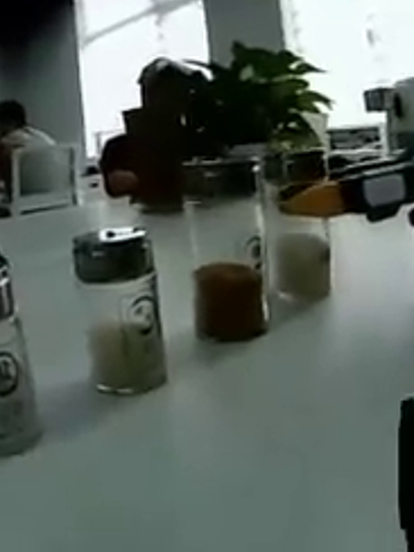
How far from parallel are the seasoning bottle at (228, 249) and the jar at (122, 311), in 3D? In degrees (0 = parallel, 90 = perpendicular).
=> 4°.
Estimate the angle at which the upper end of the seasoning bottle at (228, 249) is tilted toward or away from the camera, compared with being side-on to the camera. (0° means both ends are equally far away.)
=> 11° toward.
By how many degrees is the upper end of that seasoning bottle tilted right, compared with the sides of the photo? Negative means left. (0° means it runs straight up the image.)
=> -3
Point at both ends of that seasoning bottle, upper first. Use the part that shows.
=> (222, 159) and (231, 339)
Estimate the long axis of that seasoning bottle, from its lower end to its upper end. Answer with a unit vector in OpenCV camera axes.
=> (-0.05, -0.97, -0.23)
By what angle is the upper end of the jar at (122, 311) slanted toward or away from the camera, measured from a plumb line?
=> 3° away.
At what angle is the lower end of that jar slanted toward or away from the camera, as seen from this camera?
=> 16° away.
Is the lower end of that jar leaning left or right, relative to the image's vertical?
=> Right.
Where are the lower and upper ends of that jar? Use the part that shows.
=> (134, 393) and (110, 229)
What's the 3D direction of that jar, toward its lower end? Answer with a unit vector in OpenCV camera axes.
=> (0.11, 0.97, 0.21)
